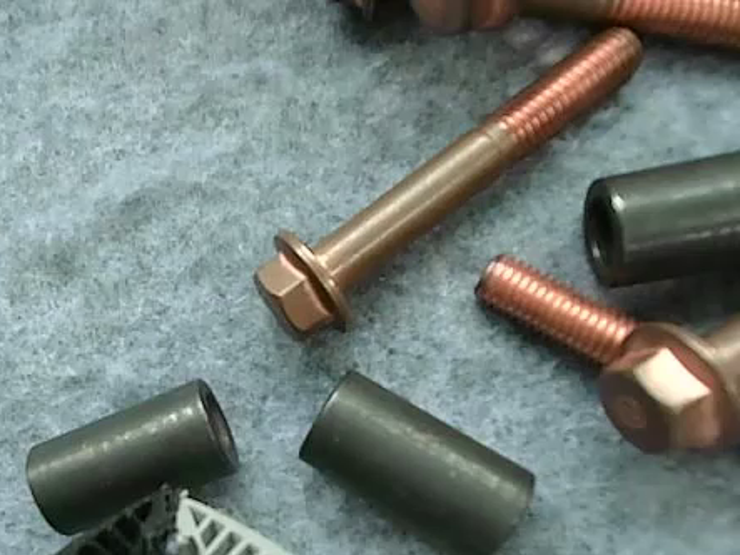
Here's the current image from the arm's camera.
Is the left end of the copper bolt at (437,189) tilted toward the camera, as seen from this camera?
yes
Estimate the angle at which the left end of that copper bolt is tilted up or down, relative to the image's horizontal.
36 degrees down
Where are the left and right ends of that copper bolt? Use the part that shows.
(272,311) and (639,41)
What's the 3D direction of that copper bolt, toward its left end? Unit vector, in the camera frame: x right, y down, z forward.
[-0.77, 0.57, -0.29]
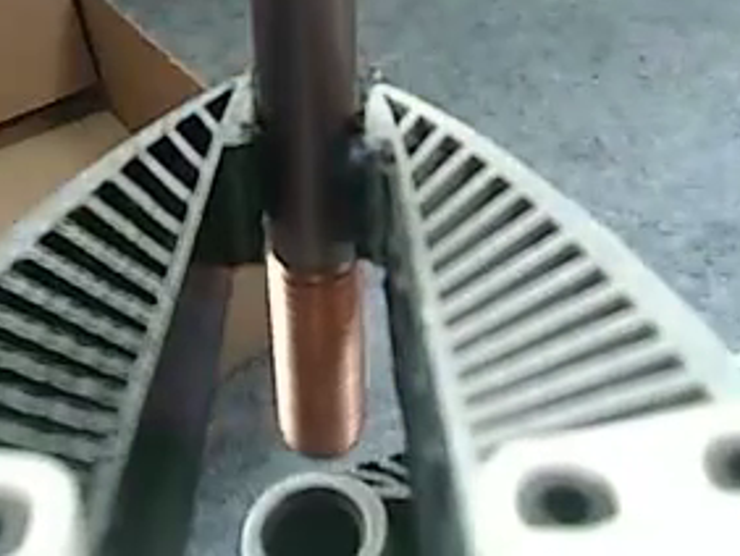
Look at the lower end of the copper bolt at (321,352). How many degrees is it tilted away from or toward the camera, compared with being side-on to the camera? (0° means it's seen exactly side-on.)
44 degrees away from the camera
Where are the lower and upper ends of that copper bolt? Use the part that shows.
(325,457) and (317,252)
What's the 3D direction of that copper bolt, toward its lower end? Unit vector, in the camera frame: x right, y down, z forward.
[0.01, 0.76, 0.65]
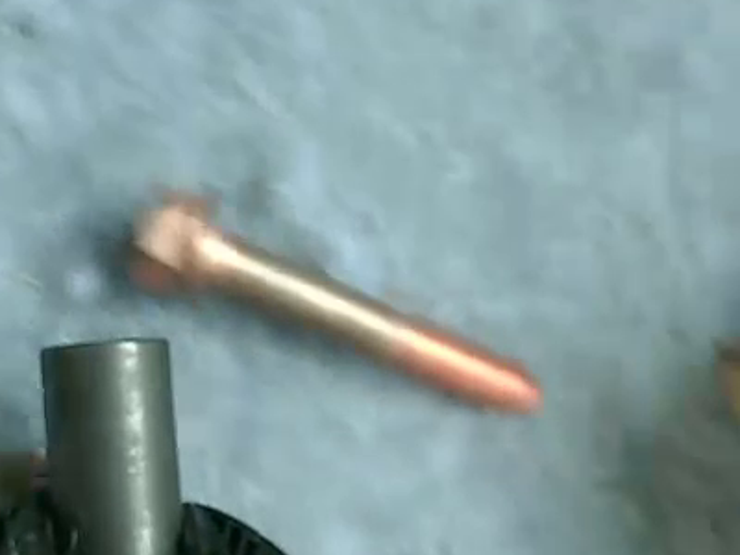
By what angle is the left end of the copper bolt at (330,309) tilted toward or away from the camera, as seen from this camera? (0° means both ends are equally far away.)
24 degrees toward the camera
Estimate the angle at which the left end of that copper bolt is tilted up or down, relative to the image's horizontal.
23 degrees up
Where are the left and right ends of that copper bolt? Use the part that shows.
(137,227) and (541,399)
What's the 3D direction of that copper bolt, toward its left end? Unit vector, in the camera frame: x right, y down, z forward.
[-0.83, -0.38, -0.41]
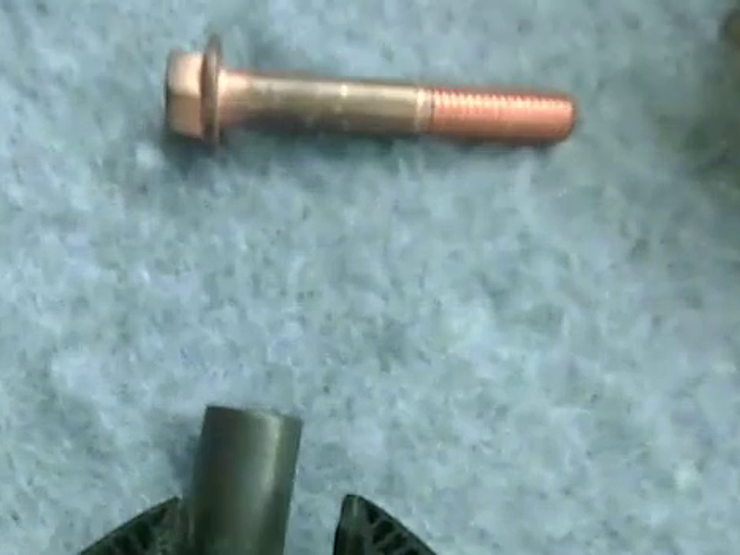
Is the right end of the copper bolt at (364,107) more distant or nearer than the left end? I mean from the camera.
more distant
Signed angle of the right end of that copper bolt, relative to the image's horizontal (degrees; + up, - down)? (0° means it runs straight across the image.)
-4
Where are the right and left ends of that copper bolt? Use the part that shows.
(574,120) and (166,94)
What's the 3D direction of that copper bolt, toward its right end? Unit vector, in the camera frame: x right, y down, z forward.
[0.98, 0.07, 0.18]
